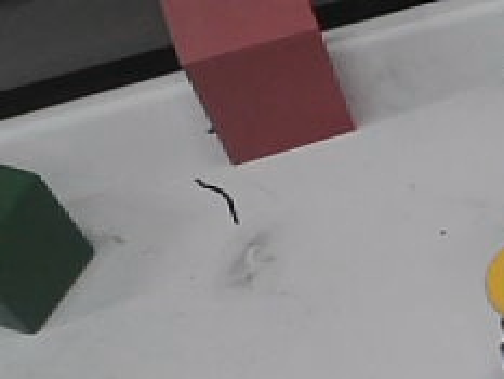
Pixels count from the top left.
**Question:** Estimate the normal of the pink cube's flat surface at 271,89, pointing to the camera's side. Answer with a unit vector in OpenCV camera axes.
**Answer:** [0.19, 0.69, -0.70]

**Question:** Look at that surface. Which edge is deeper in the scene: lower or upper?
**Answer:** lower

